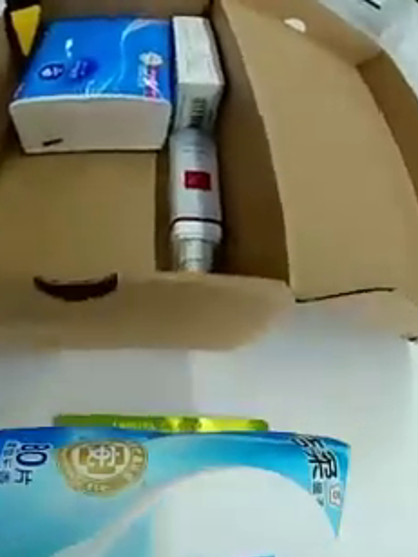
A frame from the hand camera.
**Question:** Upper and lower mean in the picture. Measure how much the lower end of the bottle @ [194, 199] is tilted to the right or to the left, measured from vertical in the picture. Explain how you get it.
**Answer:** Ends: lower [196, 270]; upper [191, 129]
Result: 2° right

